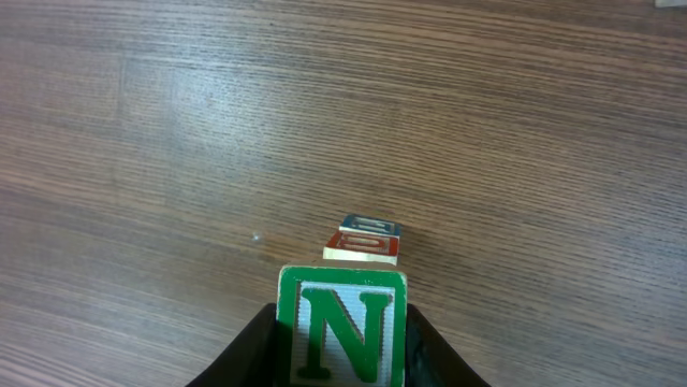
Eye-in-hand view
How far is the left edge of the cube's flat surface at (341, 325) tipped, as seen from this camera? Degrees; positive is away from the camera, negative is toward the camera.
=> 5
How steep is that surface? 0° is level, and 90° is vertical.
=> 14°
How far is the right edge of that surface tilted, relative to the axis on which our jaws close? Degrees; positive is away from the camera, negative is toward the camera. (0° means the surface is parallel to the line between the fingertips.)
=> -5
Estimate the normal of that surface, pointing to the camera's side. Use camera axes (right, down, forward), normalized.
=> x=-0.08, y=-0.12, z=-0.99
